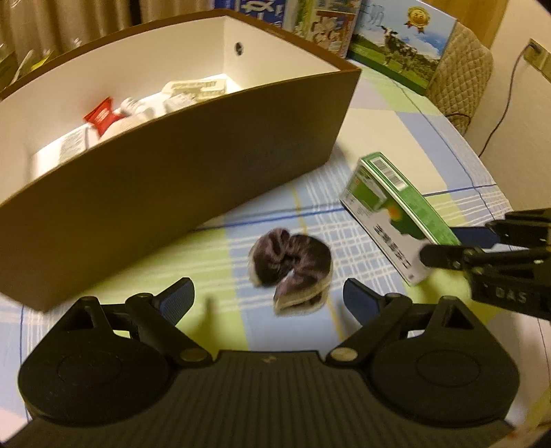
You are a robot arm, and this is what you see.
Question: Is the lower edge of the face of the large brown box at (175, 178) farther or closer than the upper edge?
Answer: Farther.

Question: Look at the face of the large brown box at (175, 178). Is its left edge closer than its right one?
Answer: Yes.

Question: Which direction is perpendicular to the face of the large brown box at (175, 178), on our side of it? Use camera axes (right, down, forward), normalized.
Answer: [0.59, 0.73, -0.34]

